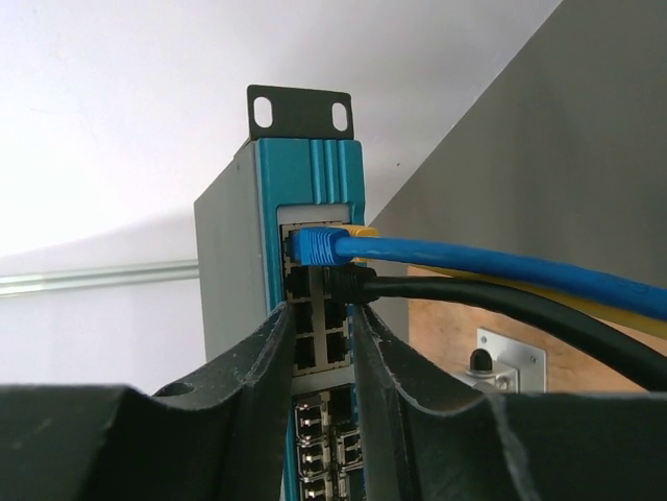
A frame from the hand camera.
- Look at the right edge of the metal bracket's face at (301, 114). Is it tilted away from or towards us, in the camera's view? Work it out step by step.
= Normal (right, down, forward): (0.38, -0.05, -0.92)
Result: Away from us
